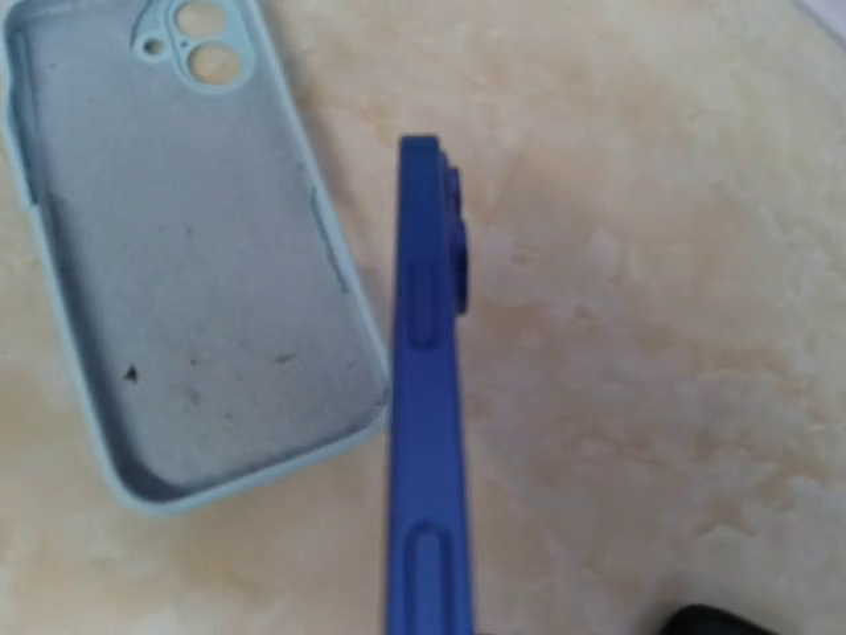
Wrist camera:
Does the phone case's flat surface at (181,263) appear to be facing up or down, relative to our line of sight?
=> up
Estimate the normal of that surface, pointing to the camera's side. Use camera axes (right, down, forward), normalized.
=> x=0.34, y=-0.24, z=-0.91
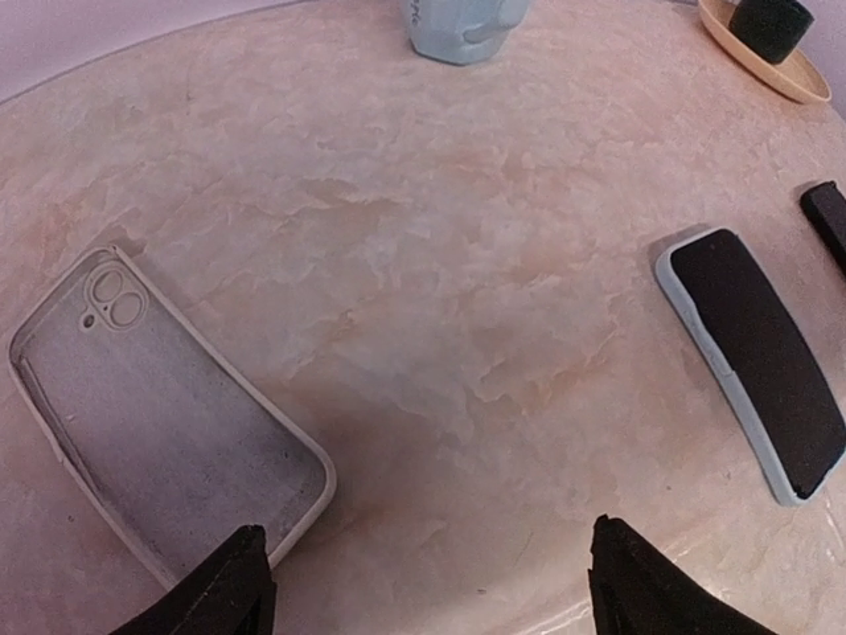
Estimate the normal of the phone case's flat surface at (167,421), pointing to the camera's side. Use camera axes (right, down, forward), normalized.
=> x=0.13, y=-0.44, z=-0.89
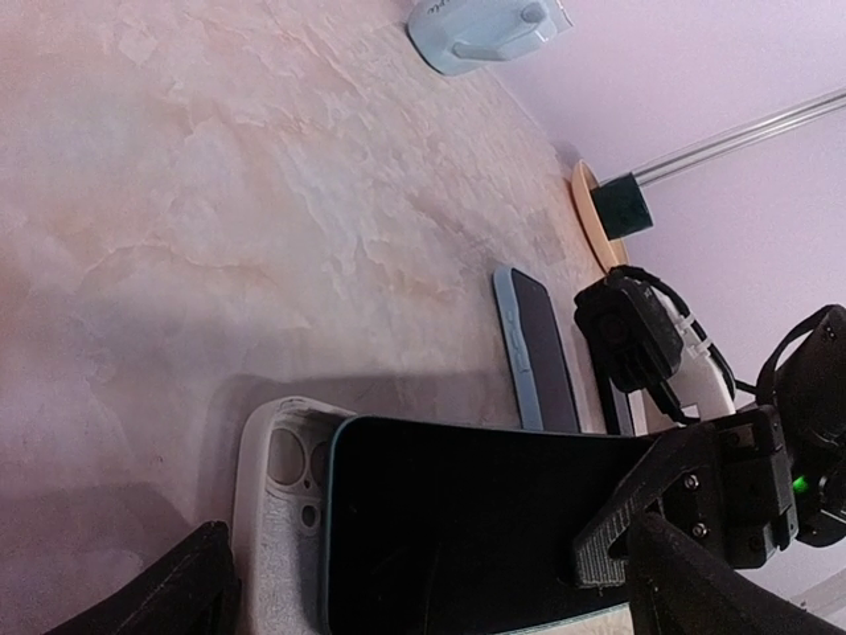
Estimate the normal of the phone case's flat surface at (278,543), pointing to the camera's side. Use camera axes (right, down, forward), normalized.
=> x=0.80, y=-0.31, z=-0.51
